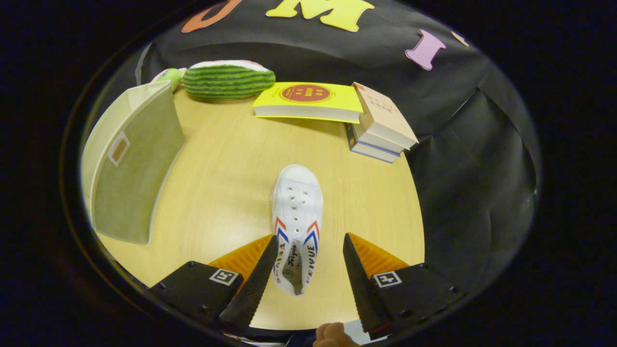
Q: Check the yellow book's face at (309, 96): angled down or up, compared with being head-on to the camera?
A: up
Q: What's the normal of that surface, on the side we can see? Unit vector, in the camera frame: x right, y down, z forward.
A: [0.00, -0.51, -0.86]
